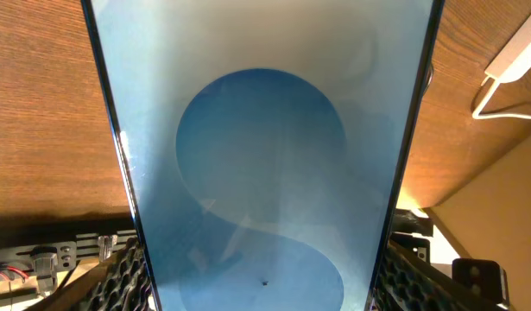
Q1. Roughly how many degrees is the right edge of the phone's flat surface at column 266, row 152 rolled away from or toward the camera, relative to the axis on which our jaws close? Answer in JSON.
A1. {"direction": "none", "degrees": 0}

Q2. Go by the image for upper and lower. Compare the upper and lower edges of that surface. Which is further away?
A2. the lower edge

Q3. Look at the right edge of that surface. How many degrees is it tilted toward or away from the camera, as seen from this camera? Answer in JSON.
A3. {"direction": "none", "degrees": 0}

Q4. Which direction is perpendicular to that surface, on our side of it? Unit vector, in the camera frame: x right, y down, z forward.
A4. (-0.01, 0.38, -0.92)

